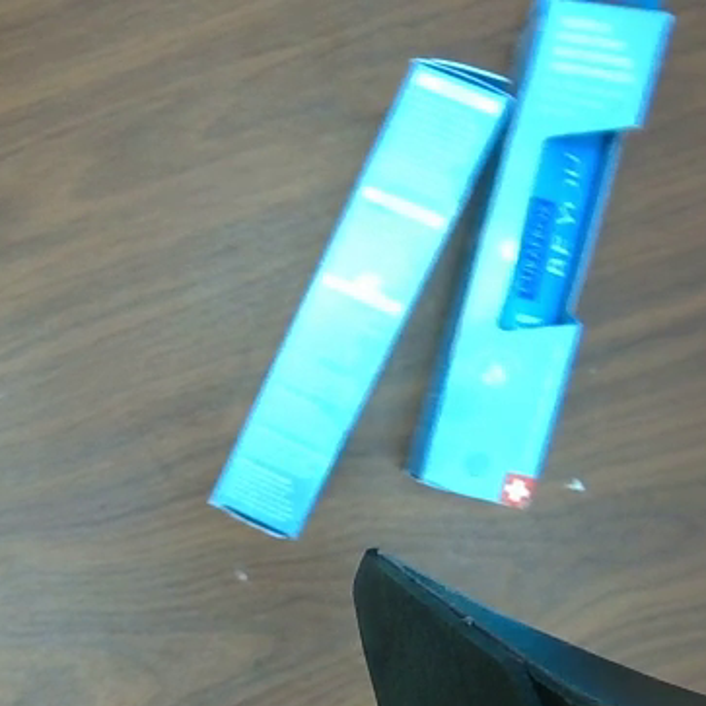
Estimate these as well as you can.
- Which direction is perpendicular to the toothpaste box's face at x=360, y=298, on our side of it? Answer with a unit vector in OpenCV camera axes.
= [0.09, -0.03, -1.00]
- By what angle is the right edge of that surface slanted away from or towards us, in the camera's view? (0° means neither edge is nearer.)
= 6° away from us.
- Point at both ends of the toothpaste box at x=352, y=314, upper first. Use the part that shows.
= x=476, y=68 and x=247, y=522
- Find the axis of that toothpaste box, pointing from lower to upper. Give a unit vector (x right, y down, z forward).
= [0.44, -0.90, 0.07]
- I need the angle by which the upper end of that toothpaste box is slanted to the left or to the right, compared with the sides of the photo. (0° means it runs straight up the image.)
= 27° to the right.
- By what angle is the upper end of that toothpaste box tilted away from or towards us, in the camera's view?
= 7° away from us.
